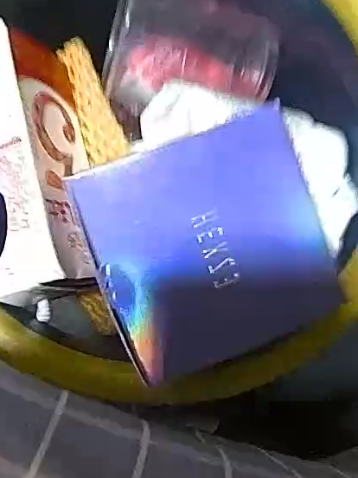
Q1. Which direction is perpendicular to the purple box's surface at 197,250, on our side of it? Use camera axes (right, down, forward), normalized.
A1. (0.12, 0.08, -0.99)

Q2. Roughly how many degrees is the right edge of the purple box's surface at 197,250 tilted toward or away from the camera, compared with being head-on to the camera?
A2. away from the camera by 9°

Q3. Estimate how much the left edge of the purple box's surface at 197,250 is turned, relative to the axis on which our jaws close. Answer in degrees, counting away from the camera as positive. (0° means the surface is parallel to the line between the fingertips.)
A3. -6

